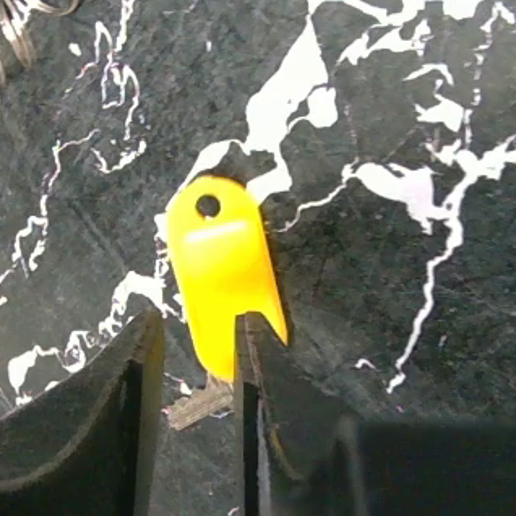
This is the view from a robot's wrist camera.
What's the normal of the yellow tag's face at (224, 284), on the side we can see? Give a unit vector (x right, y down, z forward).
[-0.07, 0.34, -0.94]
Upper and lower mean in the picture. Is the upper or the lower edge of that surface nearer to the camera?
upper
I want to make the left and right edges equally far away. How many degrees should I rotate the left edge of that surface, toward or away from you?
turn it toward me by 7°
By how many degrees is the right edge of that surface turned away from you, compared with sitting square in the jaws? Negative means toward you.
-7
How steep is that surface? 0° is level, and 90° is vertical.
31°
